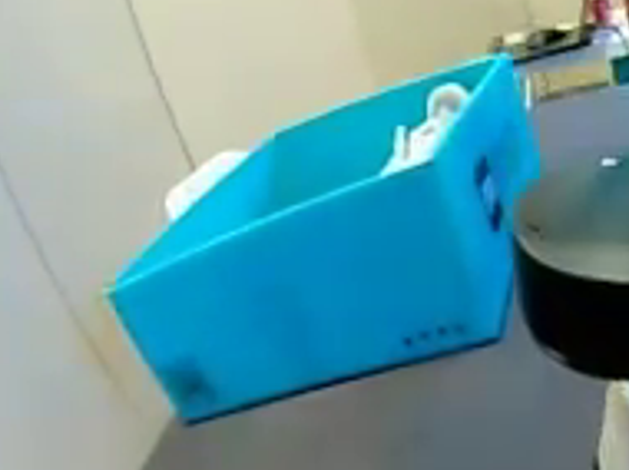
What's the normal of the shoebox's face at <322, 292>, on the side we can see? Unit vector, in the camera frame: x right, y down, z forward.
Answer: (-0.31, 0.44, -0.84)
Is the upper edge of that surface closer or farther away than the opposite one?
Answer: closer
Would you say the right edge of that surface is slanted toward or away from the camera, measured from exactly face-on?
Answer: toward
